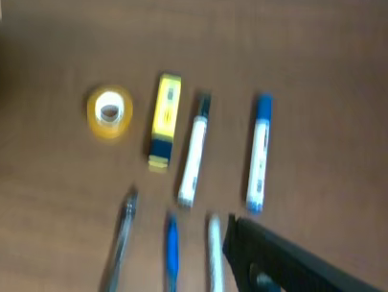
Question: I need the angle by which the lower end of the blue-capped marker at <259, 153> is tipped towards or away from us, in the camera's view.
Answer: 23° towards.

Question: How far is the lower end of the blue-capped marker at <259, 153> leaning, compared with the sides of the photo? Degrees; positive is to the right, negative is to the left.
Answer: -7

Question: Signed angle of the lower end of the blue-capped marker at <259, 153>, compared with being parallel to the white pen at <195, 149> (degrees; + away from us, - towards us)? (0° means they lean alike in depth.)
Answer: 1

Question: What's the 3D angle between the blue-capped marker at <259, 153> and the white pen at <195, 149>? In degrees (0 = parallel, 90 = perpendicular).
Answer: 1°.

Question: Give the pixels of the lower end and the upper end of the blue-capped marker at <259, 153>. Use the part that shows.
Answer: <252, 212> and <266, 94>

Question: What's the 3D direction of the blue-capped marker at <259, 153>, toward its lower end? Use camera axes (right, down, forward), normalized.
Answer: [-0.18, 0.91, -0.37]

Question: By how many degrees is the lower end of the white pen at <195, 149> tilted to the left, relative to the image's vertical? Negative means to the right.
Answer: 11

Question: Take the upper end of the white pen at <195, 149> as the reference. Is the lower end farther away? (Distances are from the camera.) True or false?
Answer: False.

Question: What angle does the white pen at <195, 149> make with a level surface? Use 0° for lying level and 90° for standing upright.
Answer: 1°.

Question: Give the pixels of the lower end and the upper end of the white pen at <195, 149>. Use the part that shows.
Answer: <184, 205> and <206, 93>

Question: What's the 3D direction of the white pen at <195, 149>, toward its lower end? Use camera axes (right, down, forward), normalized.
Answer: [-0.18, 0.90, -0.39]

